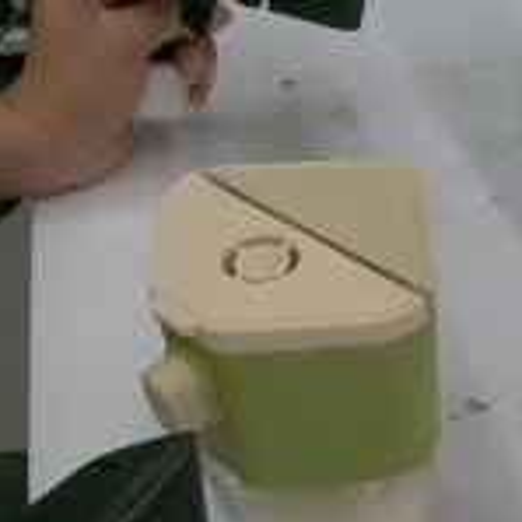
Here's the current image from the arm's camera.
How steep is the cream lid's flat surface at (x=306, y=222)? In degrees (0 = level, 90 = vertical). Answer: 1°.
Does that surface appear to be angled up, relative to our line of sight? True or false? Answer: True.
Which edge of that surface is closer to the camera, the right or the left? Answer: Right.
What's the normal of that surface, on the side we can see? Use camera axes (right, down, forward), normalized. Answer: x=-0.17, y=-0.77, z=-0.61
